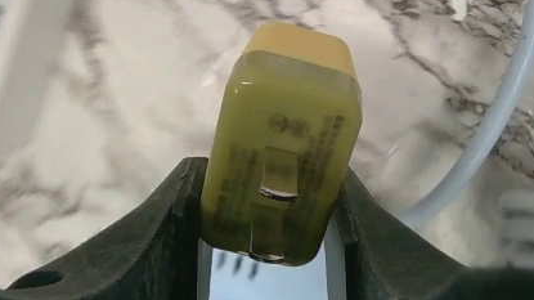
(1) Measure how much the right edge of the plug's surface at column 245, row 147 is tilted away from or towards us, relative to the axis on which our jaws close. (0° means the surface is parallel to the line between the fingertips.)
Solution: Towards by 1 degree.
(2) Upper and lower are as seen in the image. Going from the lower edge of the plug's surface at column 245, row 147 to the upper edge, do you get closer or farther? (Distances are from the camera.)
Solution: Closer.
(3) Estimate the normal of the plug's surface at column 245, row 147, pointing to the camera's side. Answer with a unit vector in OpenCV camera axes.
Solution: [-0.06, 0.45, -0.89]
